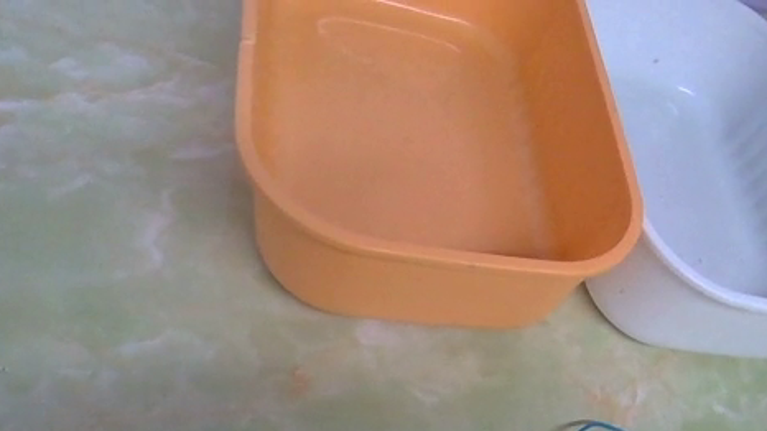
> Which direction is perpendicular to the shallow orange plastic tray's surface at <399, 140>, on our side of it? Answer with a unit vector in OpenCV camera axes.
[0.23, -0.64, -0.73]
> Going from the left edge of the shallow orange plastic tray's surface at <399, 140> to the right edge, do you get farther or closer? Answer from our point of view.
Farther.
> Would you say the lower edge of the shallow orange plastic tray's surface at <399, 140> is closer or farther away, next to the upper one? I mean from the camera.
Closer.
